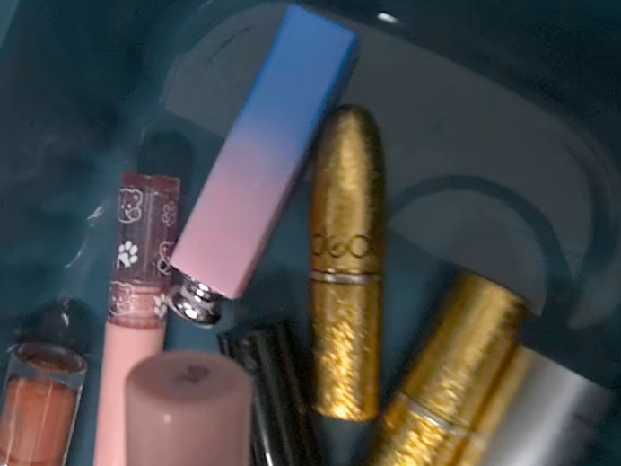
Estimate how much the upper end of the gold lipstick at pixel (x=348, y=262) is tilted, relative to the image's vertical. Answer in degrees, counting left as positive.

0

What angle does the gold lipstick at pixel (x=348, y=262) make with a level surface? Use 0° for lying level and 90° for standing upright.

1°

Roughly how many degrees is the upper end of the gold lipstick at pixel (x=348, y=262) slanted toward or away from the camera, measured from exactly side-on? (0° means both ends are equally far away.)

5° toward the camera

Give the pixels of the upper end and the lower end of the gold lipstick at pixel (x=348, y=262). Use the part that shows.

(x=349, y=106) and (x=347, y=420)

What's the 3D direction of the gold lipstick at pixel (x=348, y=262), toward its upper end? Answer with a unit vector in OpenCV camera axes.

(0.00, -1.00, -0.04)

